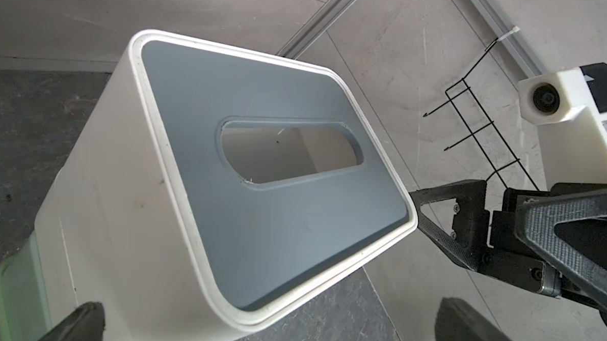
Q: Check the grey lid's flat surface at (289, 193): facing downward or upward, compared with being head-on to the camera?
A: up
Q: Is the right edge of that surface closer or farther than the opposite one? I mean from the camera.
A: farther
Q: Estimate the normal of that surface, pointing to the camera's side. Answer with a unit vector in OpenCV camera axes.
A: [0.68, -0.48, -0.55]
